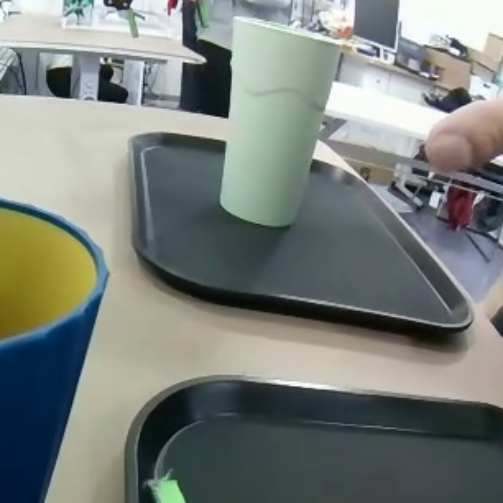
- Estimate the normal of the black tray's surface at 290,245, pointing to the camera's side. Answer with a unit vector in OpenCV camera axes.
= (0.24, -0.89, -0.40)
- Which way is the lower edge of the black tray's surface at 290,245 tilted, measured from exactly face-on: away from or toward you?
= toward
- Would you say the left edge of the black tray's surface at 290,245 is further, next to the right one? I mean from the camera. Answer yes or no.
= no
